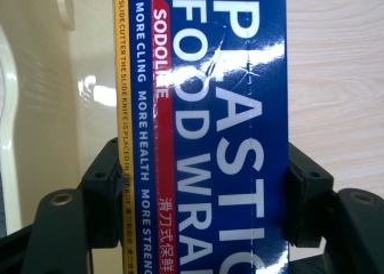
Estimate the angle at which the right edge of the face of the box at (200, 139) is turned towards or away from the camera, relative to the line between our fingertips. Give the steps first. Normal (right, down, forward): (0.12, 0.03, -0.99)
Line between the fingertips: (1.00, 0.01, 0.08)
Result: 3° away from the camera.
